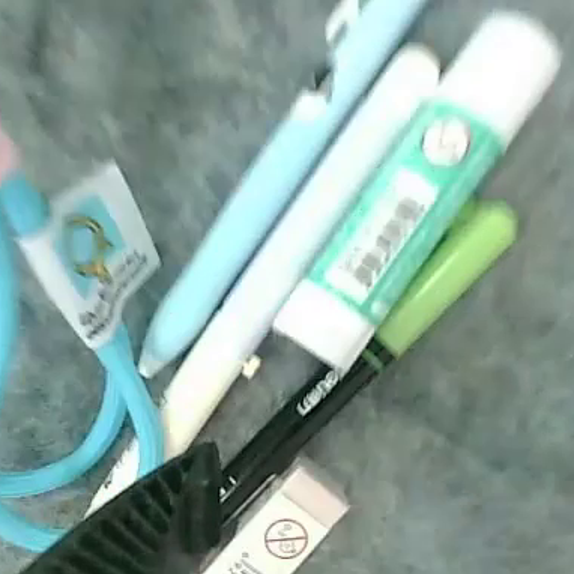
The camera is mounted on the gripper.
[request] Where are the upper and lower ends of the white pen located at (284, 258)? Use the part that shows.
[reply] (426, 48) and (155, 449)
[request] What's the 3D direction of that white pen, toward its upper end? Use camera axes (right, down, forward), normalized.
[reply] (0.56, -0.83, 0.00)
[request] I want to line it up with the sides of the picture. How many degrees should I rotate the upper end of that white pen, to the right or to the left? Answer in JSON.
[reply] {"turn": "left", "degrees": 34}
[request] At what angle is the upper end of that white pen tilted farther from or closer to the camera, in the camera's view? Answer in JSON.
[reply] {"direction": "farther", "degrees": 2}
